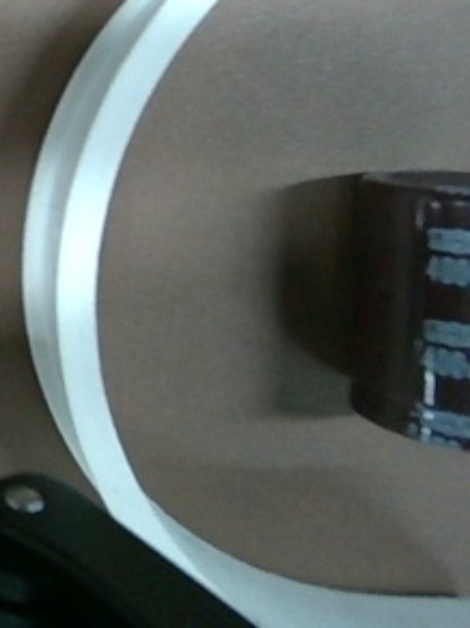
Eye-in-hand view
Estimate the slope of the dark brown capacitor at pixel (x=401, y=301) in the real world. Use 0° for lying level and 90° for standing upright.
5 deg

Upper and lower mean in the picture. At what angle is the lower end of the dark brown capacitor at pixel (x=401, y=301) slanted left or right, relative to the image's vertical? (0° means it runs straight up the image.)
right by 1 deg

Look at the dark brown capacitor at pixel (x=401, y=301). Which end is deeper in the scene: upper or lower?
the lower end

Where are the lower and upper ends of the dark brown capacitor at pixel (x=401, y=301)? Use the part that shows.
(x=404, y=437) and (x=398, y=171)

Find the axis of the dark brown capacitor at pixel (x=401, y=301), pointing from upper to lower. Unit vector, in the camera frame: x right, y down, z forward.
[-0.04, 0.98, 0.19]

